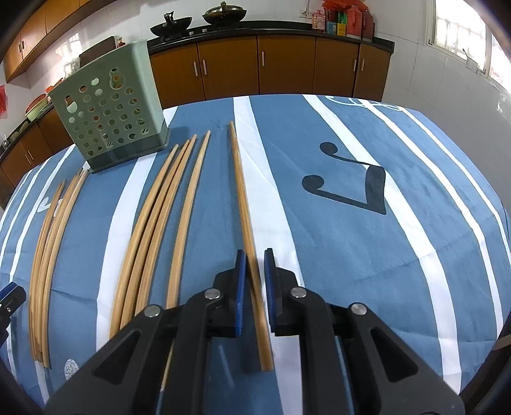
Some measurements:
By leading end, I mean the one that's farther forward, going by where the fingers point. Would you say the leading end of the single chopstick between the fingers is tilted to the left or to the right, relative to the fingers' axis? left
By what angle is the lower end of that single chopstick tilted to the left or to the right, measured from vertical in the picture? right by 8°
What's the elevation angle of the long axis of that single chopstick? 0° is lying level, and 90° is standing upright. 0°
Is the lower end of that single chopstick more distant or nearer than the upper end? nearer
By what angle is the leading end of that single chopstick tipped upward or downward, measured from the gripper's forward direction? up by 37°
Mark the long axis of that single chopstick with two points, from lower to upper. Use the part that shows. (269,371) and (232,121)
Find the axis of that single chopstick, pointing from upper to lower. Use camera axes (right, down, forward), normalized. [0.14, 0.78, -0.61]
